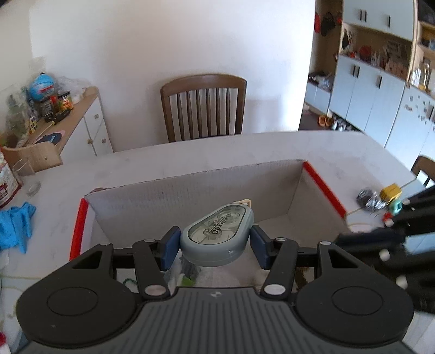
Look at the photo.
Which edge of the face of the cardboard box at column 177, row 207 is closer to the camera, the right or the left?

left

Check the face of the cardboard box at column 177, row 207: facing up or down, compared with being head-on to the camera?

down

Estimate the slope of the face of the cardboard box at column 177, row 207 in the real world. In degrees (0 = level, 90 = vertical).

84°

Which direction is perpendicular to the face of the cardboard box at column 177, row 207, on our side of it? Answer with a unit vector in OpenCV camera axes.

(0.26, 0.55, -0.79)

